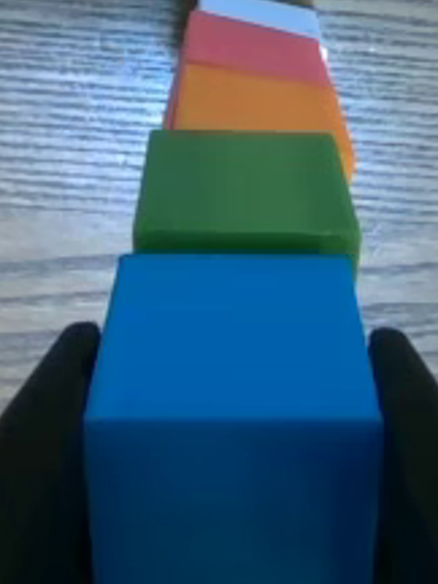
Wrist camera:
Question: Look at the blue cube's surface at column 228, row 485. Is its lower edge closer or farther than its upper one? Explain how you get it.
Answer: Normal (right, down, forward): (0.01, 0.47, -0.88)
Result: farther

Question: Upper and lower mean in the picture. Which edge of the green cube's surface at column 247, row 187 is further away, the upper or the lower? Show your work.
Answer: Normal (right, down, forward): (0.03, -0.76, -0.65)
Result: the upper edge

